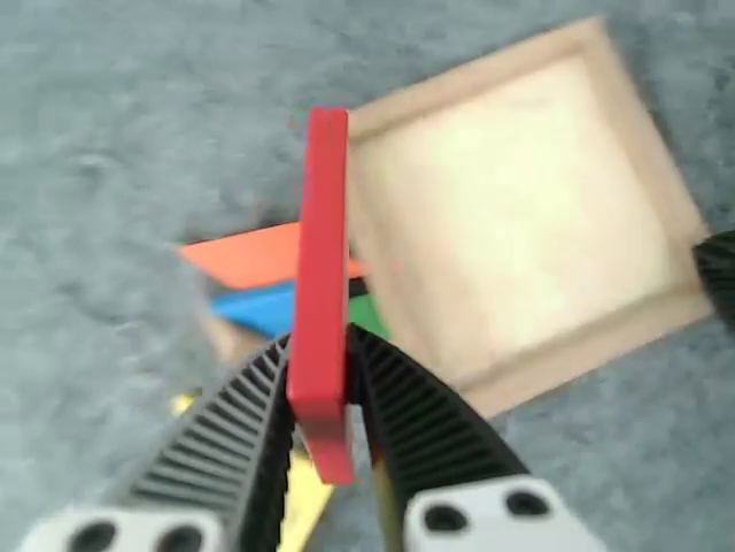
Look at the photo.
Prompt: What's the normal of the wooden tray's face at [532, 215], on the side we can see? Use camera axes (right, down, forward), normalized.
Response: x=0.01, y=-0.04, z=-1.00

